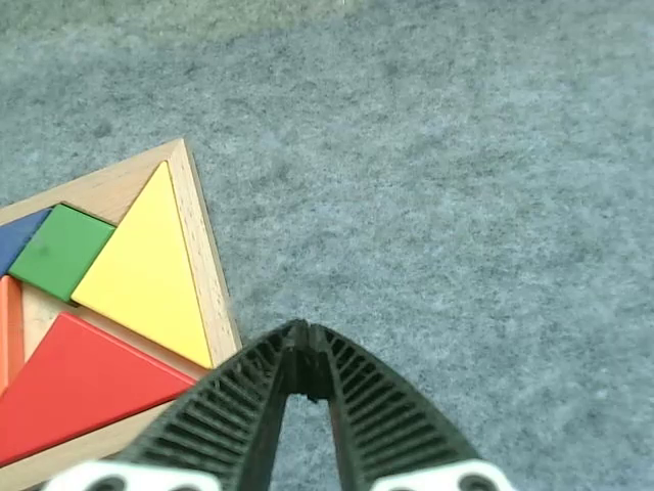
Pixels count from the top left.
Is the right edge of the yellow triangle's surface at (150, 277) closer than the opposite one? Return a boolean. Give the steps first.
Normal (right, down, forward): x=-0.17, y=-0.41, z=-0.90
Result: true
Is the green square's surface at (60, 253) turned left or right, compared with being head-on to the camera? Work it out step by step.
Normal (right, down, forward): x=-0.20, y=-0.41, z=-0.89
Result: left
